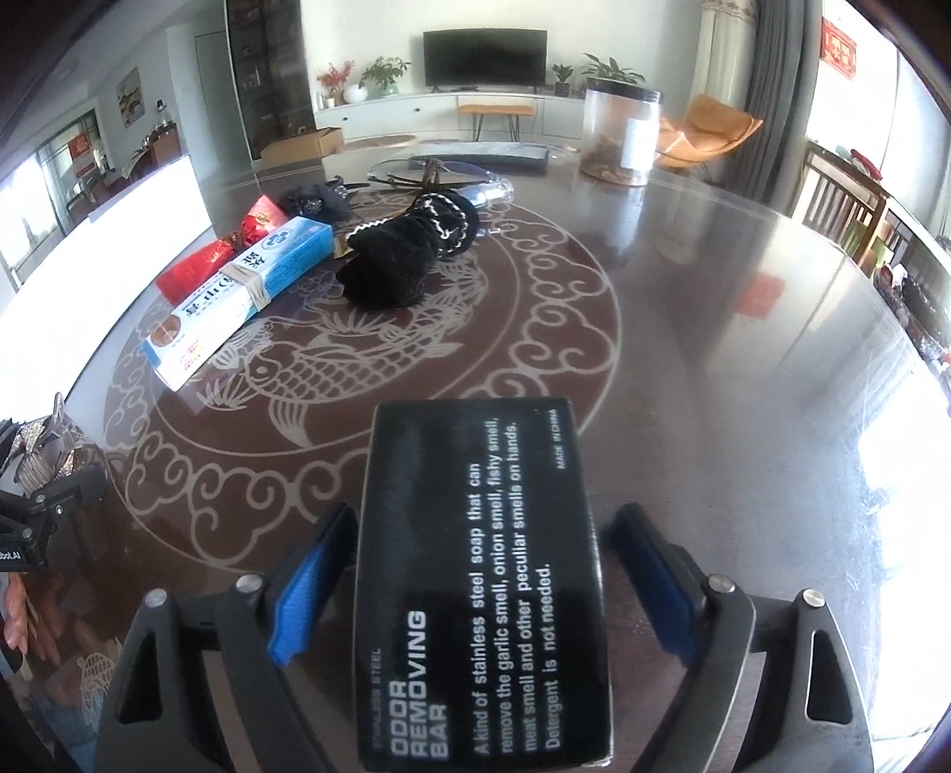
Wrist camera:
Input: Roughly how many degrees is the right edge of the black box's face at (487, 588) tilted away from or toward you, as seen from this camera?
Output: 0 degrees
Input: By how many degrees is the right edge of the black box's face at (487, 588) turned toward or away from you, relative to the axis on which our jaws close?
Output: Toward me by 1 degree
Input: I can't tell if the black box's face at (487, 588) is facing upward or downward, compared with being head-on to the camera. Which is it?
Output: Upward
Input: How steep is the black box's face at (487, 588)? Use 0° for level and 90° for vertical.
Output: 3 degrees
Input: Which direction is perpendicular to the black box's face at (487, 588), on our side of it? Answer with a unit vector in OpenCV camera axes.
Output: [-0.02, -0.67, -0.74]
